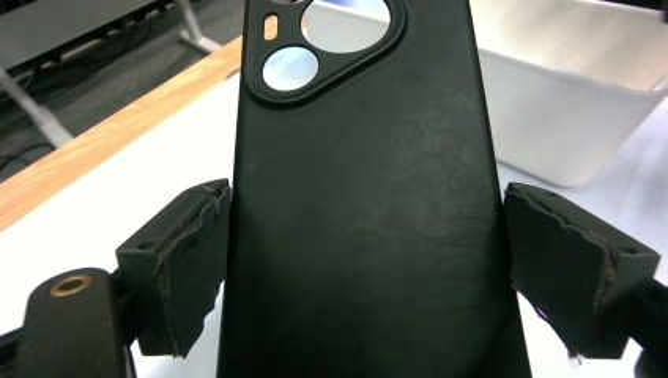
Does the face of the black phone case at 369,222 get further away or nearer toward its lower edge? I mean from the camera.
Nearer

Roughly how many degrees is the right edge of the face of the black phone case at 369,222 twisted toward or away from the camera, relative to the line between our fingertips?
7 degrees toward the camera

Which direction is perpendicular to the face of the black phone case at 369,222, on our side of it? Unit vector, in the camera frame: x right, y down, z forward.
[-0.12, -0.24, -0.96]

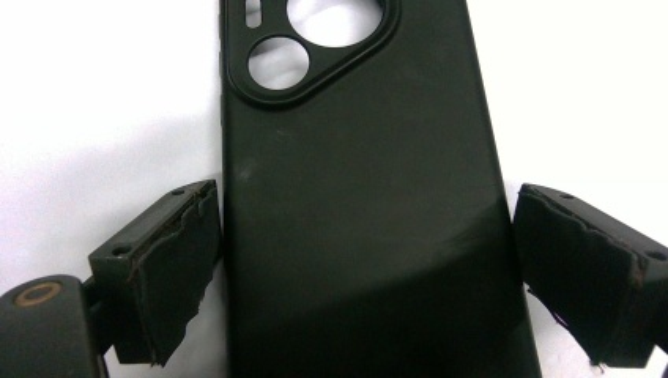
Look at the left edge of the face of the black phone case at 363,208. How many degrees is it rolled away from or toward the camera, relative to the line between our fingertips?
2 degrees away from the camera

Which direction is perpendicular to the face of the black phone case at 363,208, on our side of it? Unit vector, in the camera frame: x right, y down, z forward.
[-0.03, -0.16, -0.99]

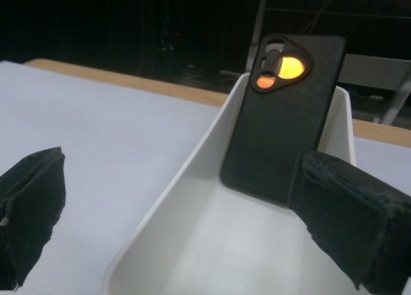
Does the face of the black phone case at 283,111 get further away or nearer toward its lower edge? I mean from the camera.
Nearer

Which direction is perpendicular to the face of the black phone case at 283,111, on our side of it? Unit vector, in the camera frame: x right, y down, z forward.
[-0.24, -0.11, -0.97]

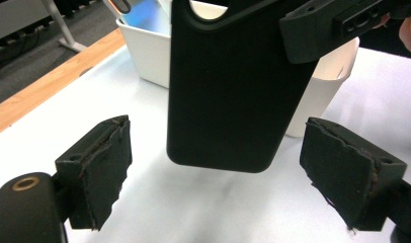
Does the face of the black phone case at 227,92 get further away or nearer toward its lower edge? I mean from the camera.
Further away

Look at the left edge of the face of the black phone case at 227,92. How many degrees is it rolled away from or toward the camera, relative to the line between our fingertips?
5 degrees away from the camera

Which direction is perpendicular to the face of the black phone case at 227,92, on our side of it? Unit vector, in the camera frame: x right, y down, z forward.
[-0.06, 0.60, -0.80]

